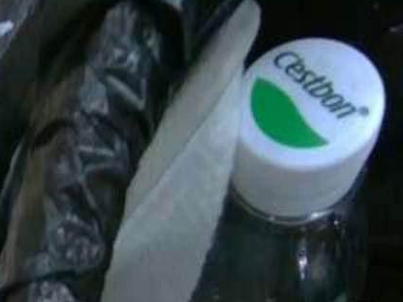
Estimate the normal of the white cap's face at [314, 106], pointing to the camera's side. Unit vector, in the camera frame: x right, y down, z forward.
(0.15, -0.59, -0.79)
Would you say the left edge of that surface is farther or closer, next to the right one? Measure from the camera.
closer
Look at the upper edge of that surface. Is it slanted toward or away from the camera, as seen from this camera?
away from the camera
